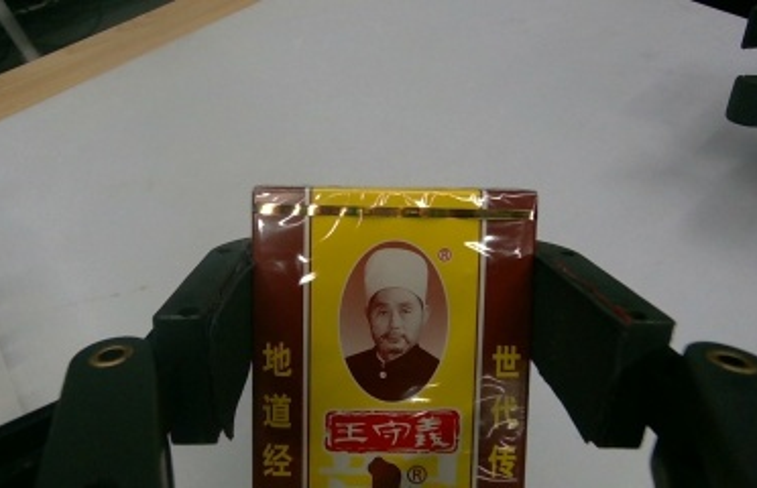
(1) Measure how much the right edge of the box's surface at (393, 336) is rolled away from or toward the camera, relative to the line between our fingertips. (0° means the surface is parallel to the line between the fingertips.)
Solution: 1 deg away
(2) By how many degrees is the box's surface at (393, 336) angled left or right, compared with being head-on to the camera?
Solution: 7 deg right
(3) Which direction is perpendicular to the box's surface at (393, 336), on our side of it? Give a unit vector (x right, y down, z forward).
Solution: [0.08, 0.03, -1.00]
